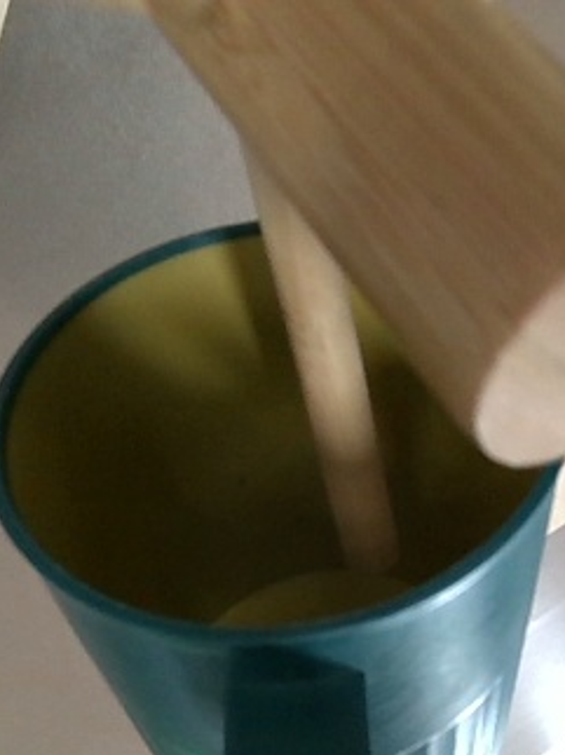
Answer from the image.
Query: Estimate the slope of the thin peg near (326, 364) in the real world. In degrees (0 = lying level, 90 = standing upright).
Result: 13 degrees.
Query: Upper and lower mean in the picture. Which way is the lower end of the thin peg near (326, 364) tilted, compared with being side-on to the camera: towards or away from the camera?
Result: Away from the camera.
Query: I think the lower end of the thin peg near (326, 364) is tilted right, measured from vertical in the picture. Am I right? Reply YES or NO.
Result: YES
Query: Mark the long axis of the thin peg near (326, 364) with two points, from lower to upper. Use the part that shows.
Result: (380, 571) and (267, 136)
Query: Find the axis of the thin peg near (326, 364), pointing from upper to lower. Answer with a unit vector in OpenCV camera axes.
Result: x=0.23, y=0.76, z=0.61
